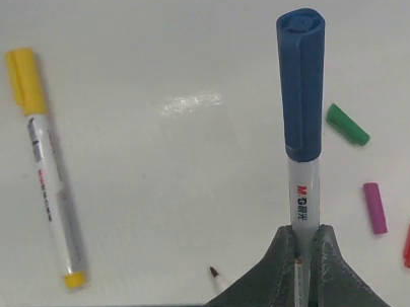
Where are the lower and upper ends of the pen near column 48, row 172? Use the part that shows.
column 76, row 287 and column 19, row 49
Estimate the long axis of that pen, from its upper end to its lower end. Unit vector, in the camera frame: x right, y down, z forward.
[0.24, 0.96, -0.17]
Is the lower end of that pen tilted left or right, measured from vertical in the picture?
right
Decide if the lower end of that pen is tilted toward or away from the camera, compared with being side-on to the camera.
toward
